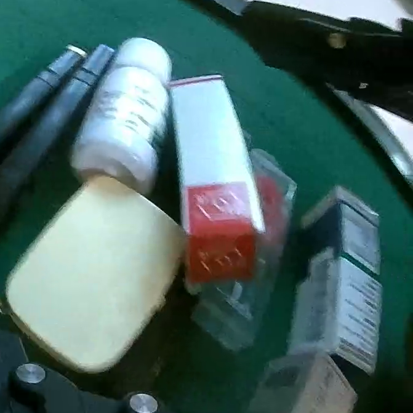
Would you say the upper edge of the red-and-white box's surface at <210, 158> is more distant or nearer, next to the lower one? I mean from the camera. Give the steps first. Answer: Normal (right, down, forward): (0.08, -0.68, -0.73)
Result: more distant
